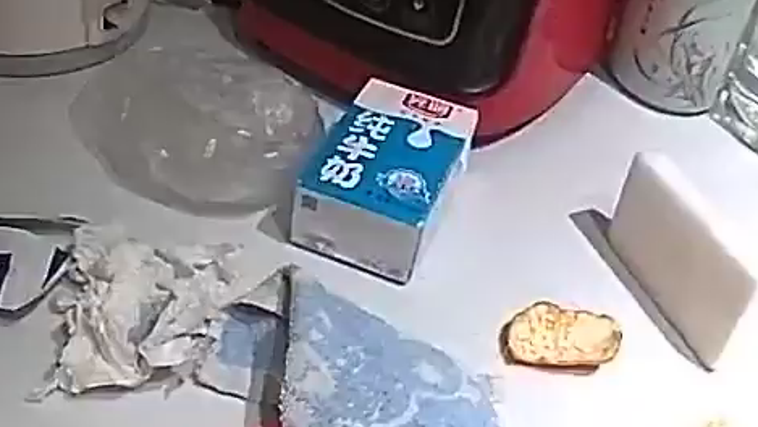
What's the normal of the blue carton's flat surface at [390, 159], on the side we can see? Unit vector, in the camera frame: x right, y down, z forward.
[0.15, -0.74, -0.65]
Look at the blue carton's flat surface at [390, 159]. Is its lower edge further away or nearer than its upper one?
Nearer.
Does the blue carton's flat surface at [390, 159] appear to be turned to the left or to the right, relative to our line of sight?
To the right.
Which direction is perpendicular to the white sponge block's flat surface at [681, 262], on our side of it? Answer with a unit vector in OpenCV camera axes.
[-0.88, 0.17, -0.45]
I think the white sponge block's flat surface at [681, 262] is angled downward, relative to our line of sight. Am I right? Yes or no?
Yes.
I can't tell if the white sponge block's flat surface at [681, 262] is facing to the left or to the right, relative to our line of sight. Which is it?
To the left.
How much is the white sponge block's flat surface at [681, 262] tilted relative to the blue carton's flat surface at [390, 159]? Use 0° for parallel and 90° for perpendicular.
88°.
